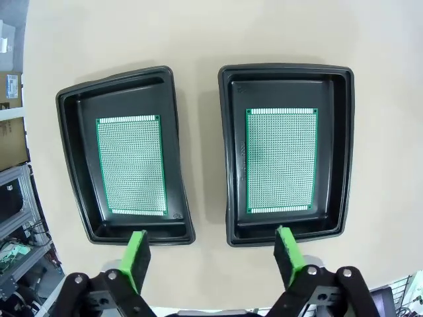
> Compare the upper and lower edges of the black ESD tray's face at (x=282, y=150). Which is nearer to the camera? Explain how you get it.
Normal (right, down, forward): x=-0.05, y=0.25, z=-0.97
Result: The upper edge.
